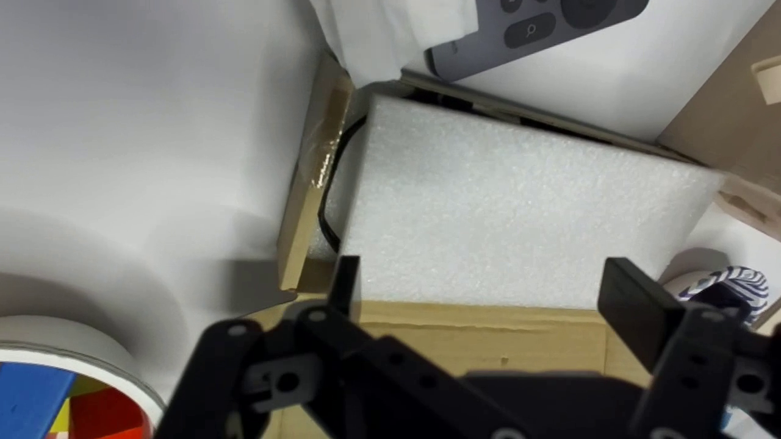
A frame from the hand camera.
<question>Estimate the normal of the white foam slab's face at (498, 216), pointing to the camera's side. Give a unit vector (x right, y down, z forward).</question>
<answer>(0.24, 0.45, -0.86)</answer>
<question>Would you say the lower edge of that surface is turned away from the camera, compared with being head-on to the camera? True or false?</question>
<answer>True.</answer>
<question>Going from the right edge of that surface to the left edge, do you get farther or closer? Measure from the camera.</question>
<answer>Closer.</answer>
